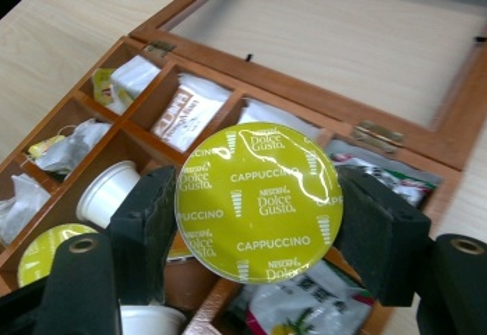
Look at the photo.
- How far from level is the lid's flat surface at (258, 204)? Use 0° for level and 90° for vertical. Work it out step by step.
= Normal (right, down, forward): [-0.05, -0.15, -0.99]
Up: [-0.20, -0.42, -0.89]
Result: 18 degrees
